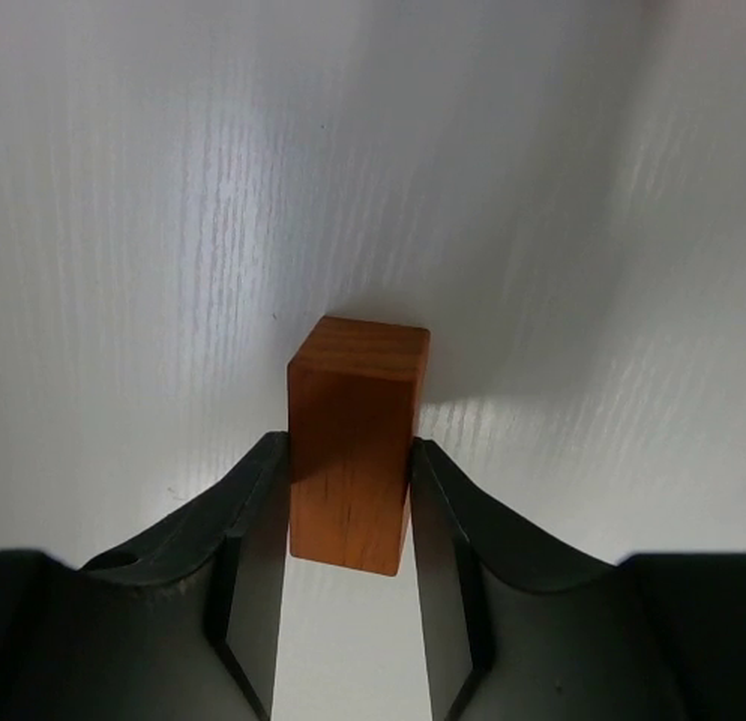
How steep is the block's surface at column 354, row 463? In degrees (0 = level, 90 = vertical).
1°
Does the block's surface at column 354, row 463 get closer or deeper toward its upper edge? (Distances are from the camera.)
closer
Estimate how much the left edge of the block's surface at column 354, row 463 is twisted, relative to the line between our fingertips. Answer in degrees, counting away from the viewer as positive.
12
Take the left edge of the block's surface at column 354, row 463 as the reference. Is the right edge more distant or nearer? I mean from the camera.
nearer
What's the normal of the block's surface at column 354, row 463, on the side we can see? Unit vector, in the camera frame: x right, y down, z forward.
[-0.17, 0.45, -0.88]
